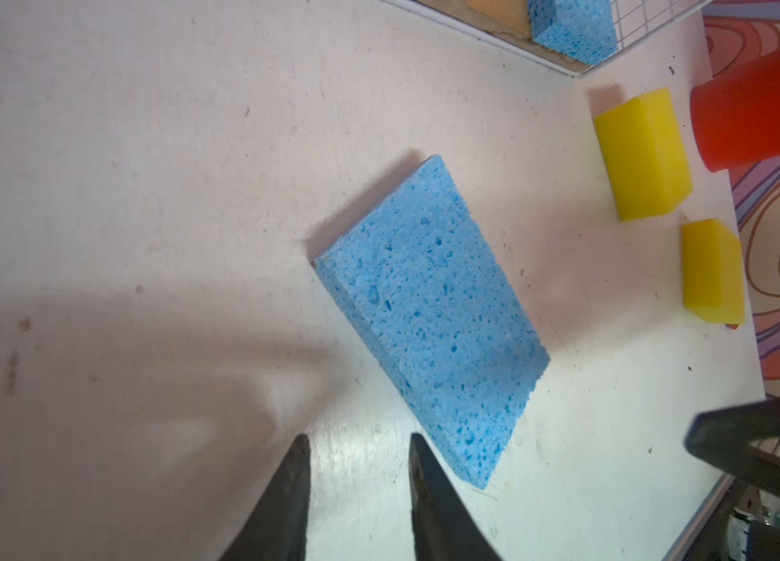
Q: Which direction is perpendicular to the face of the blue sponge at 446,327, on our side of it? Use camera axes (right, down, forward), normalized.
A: [0.56, -0.09, -0.82]
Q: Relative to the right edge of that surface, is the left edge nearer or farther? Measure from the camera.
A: Nearer
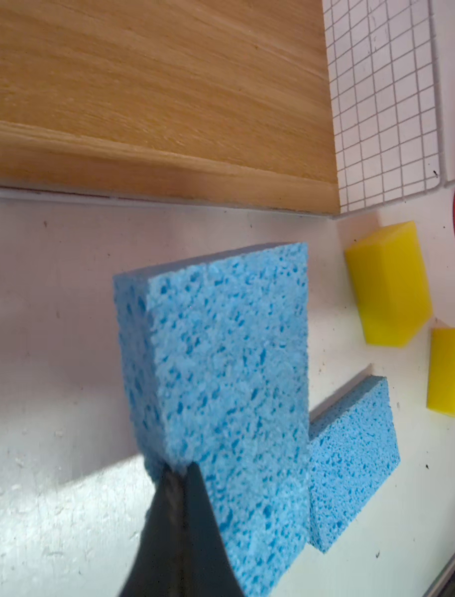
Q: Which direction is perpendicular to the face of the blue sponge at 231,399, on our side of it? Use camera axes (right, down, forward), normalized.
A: [0.73, 0.10, -0.68]
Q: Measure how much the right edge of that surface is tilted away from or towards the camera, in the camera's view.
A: 50° away from the camera
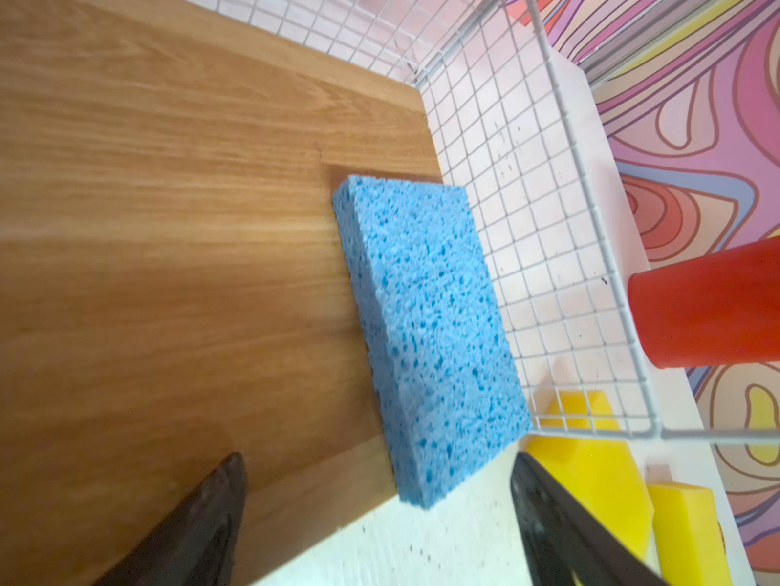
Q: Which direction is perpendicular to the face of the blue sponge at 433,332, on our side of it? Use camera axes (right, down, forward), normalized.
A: [0.60, -0.23, -0.76]
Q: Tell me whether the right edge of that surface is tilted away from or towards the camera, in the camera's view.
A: Away from the camera
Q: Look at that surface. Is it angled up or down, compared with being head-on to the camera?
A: Up
